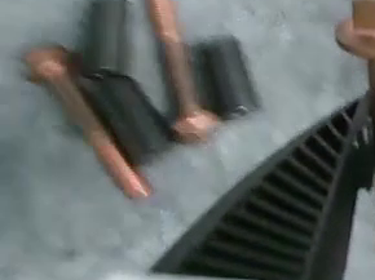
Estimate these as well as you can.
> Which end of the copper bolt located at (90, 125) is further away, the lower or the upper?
upper
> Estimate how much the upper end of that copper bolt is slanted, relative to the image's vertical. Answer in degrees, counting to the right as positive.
-34
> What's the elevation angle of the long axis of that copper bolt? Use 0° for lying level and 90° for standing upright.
4 degrees
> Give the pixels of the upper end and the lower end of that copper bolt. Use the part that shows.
(37, 48) and (141, 199)
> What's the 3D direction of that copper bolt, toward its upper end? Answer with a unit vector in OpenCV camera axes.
(-0.56, -0.82, 0.15)
